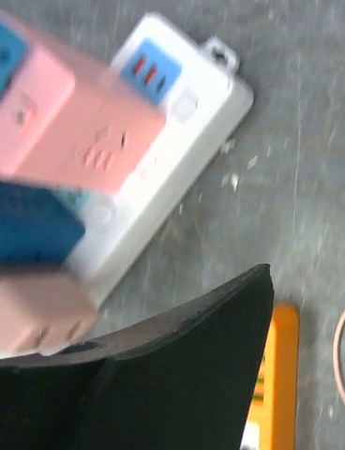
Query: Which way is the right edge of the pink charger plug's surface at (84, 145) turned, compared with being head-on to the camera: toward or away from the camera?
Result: away from the camera
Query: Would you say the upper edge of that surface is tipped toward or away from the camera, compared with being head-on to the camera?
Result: toward the camera
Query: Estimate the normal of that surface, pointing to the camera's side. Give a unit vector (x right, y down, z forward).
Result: x=0.60, y=0.63, z=-0.50
